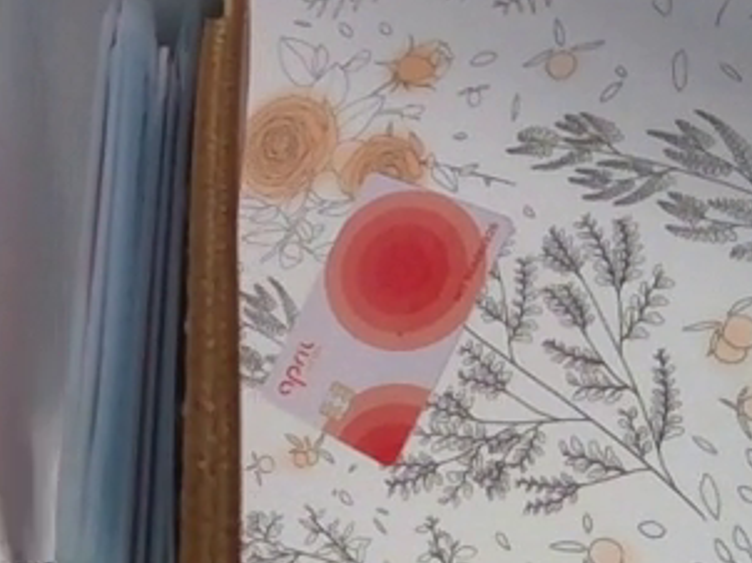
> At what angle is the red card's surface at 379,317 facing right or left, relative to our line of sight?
23 degrees left
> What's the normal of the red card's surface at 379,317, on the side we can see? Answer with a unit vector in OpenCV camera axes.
(-0.39, -0.26, -0.89)
